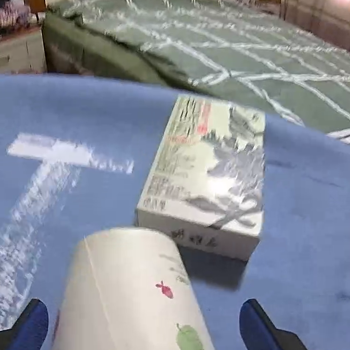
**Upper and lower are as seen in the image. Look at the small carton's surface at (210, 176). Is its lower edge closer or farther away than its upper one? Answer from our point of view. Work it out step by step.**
Normal (right, down, forward): x=0.08, y=-0.65, z=-0.76
Result: closer

